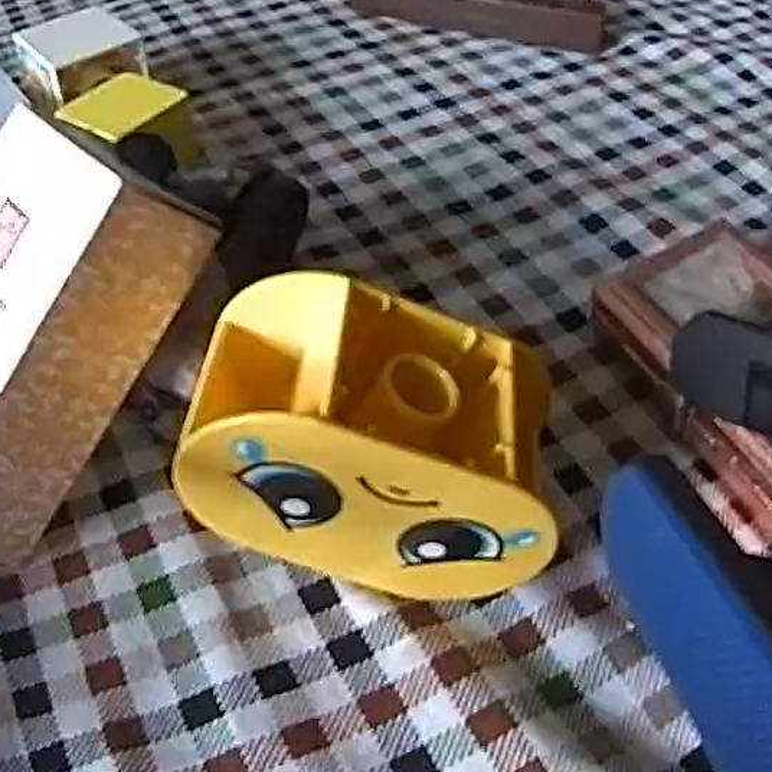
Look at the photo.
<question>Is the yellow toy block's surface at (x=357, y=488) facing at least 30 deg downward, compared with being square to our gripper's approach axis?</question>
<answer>no</answer>
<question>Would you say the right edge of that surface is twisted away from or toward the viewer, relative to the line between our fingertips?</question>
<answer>toward</answer>
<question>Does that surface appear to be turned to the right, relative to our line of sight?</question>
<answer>no</answer>
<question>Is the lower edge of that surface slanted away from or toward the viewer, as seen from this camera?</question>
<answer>away</answer>
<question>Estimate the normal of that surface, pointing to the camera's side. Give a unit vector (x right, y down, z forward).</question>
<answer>x=-0.09, y=0.73, z=-0.68</answer>
